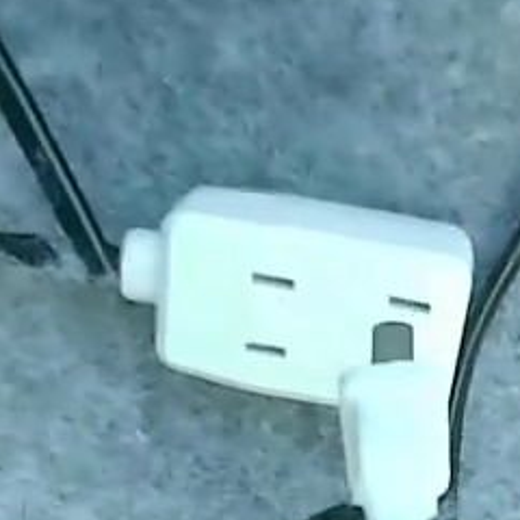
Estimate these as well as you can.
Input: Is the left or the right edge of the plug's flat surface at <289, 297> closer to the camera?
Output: Right
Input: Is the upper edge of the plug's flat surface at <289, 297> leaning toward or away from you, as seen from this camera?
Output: Toward
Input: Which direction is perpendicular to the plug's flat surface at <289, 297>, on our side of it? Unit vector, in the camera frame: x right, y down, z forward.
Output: (-0.25, 0.31, -0.92)
